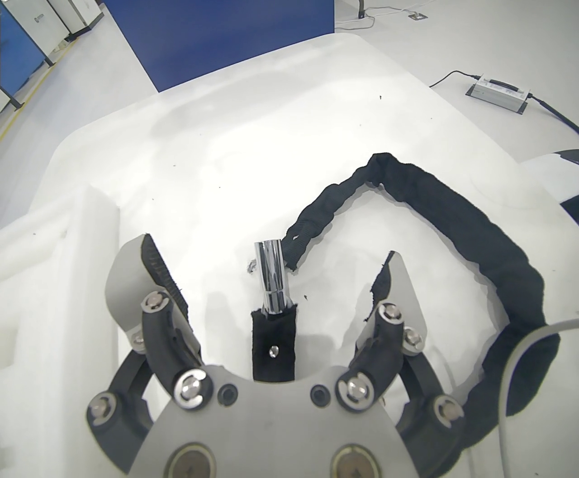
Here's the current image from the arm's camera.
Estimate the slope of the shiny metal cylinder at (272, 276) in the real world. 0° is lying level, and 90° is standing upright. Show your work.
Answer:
Ends: upper (266, 240); lower (279, 313)
Axis, lower to upper (right, down, forward): x=-0.16, y=-0.99, z=-0.01
Up: x=-0.15, y=-0.47, z=-0.87
Result: 30°
